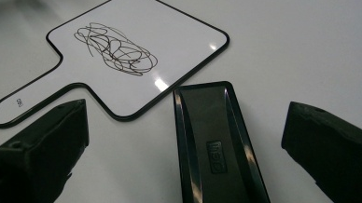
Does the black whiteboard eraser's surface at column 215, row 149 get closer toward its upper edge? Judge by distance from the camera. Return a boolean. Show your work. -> Normal (right, down, forward): [-0.04, -0.56, -0.83]
Result: False
